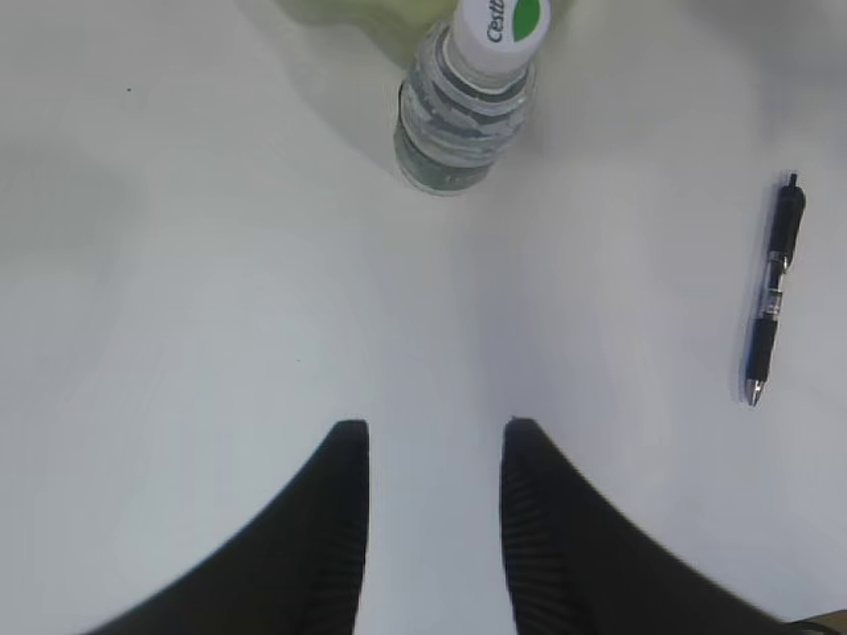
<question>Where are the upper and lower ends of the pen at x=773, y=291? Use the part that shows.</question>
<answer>x=795, y=173 and x=751, y=405</answer>
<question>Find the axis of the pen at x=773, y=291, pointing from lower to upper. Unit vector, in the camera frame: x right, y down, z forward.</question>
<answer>(0.21, -0.98, 0.01)</answer>
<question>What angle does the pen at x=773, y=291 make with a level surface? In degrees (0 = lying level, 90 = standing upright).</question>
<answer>1 deg</answer>
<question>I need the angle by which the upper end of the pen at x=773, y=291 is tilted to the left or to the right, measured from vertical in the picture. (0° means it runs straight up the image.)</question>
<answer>11 deg to the right</answer>
